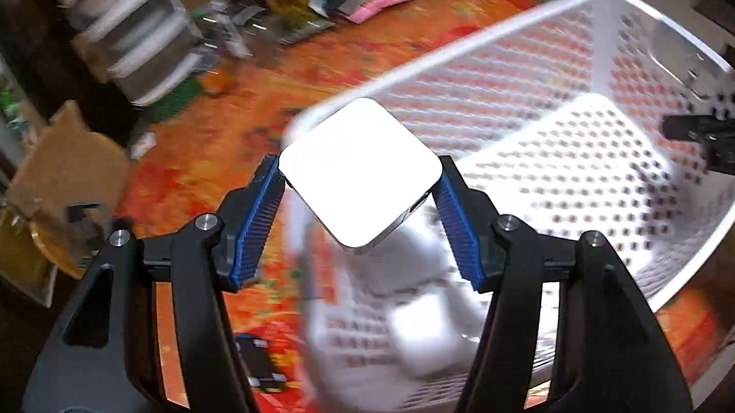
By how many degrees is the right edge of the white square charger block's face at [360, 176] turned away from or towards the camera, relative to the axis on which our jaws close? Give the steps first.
Normal (right, down, forward): x=-0.08, y=-0.27, z=-0.96
Line between the fingertips: x=1.00, y=-0.01, z=0.04
Result: 7 degrees towards the camera
